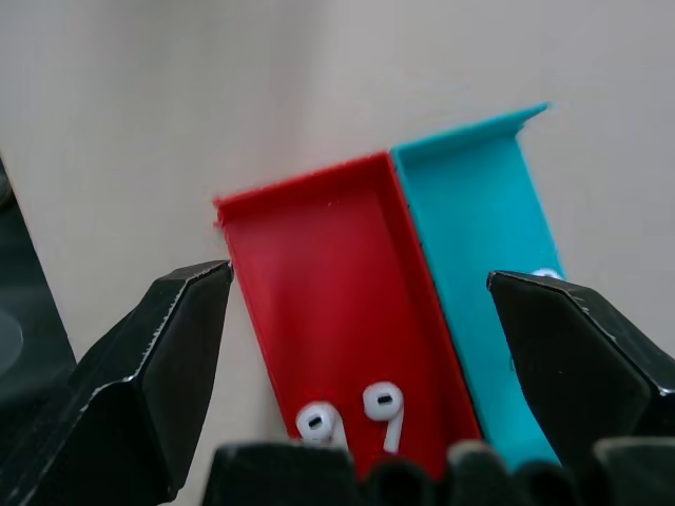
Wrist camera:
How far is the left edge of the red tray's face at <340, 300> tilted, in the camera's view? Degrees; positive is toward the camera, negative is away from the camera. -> 7
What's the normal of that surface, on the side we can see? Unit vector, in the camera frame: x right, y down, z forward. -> (0.11, -0.06, -0.99)
